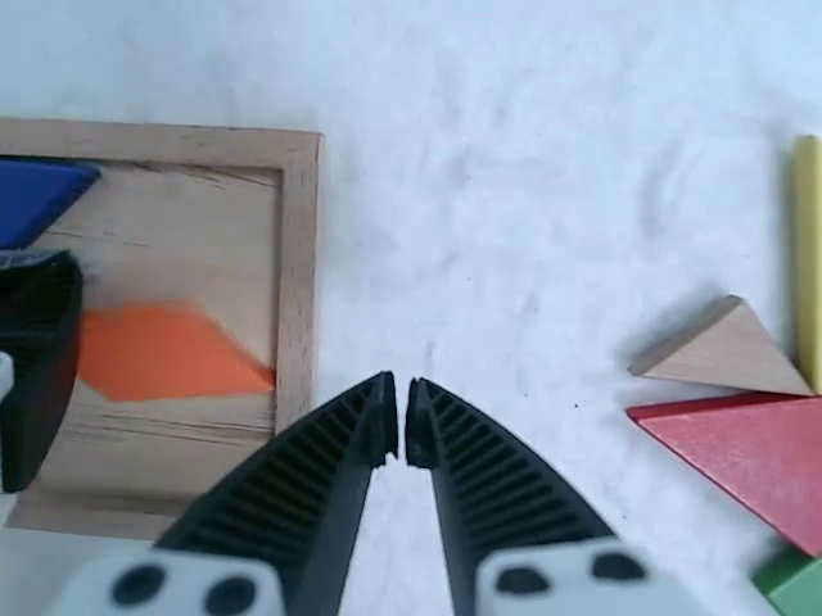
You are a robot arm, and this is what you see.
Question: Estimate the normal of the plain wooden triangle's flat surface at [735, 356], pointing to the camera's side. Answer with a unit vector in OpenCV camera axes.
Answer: [-0.05, 0.21, -0.98]

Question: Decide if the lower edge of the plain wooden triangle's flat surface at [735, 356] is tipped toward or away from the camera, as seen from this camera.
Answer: away

